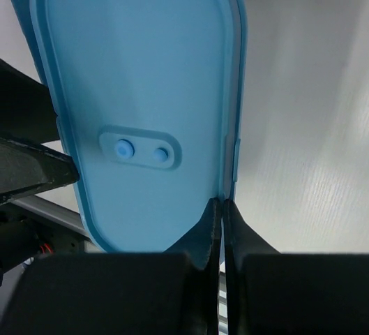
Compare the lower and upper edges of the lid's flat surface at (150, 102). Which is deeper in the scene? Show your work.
Normal (right, down, forward): (-0.36, 0.43, -0.83)
Result: Lower.
